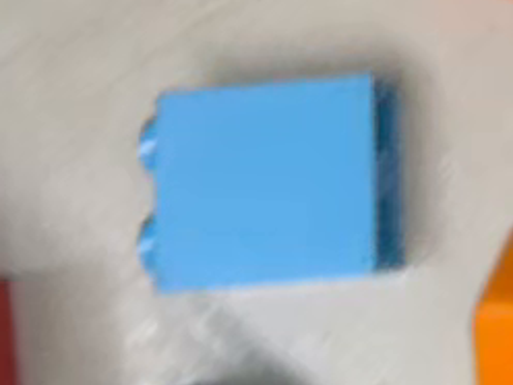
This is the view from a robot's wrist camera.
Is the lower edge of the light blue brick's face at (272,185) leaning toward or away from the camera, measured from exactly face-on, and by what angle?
toward the camera by 4°
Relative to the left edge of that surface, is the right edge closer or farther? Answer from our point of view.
closer
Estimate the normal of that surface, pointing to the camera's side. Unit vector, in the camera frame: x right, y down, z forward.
x=-0.37, y=-0.06, z=-0.93
